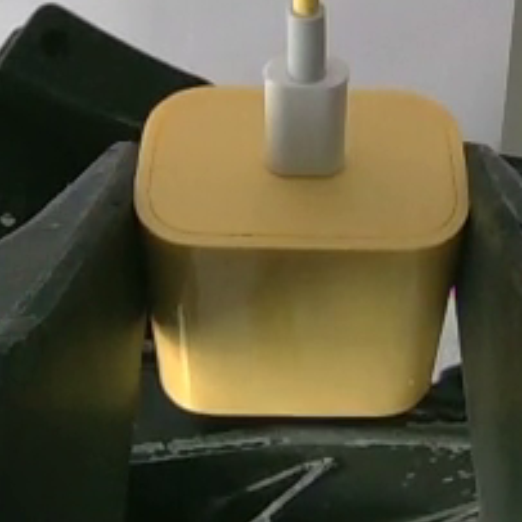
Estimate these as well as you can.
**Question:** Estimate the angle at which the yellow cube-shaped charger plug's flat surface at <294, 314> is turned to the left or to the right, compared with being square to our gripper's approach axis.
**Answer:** 0°.

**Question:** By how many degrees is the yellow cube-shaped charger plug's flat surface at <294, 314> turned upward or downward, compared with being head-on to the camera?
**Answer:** 52° down.

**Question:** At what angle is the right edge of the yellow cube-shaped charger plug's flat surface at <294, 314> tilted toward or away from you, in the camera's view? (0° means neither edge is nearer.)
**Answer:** 2° toward.

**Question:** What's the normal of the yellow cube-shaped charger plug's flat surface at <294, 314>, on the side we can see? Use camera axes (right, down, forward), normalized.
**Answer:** (-0.05, 0.76, -0.65)

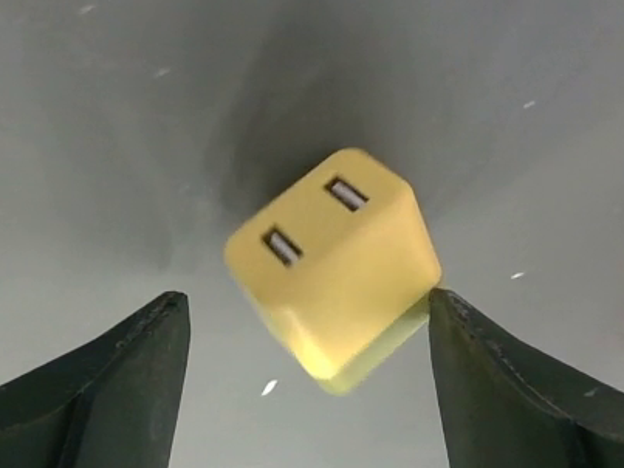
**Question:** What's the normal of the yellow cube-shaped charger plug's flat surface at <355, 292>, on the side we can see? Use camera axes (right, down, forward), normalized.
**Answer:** (0.47, 0.40, -0.78)

